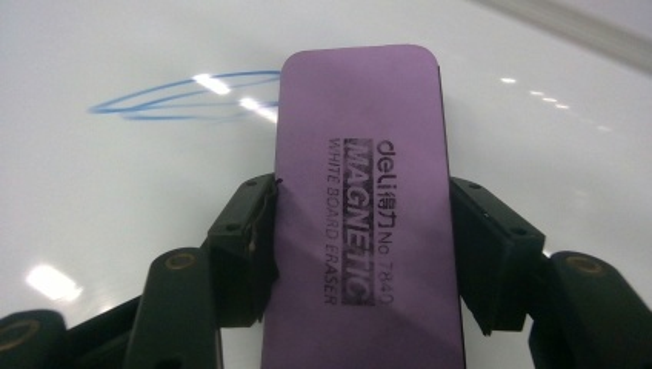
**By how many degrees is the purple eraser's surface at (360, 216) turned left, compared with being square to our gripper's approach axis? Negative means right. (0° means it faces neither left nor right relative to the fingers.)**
8

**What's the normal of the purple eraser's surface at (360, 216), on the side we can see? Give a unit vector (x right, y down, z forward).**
[-0.10, -0.23, -0.97]

